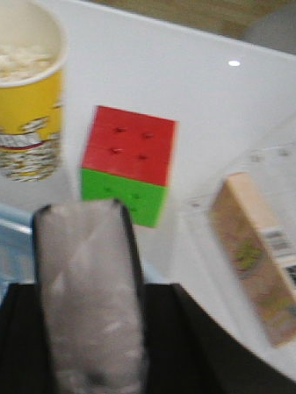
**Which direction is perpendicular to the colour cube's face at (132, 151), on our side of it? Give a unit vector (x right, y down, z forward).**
[0.17, -0.53, -0.83]

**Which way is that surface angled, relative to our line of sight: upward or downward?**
Up.

